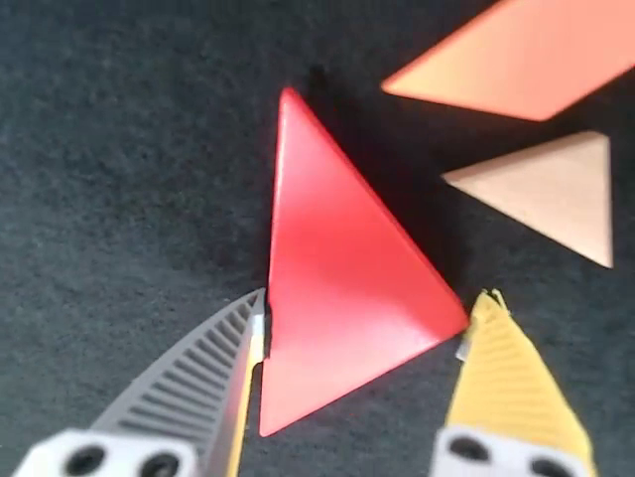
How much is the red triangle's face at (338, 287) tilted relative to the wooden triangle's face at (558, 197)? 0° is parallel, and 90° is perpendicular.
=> 2°
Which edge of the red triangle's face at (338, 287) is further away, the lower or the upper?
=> Lower
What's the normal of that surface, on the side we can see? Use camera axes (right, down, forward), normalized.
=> (-0.01, 0.43, -0.90)
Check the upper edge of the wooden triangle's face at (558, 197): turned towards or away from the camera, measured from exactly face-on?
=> Towards
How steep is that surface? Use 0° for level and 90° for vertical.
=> 2°
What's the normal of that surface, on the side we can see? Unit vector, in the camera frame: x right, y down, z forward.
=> (0.00, 0.45, -0.89)
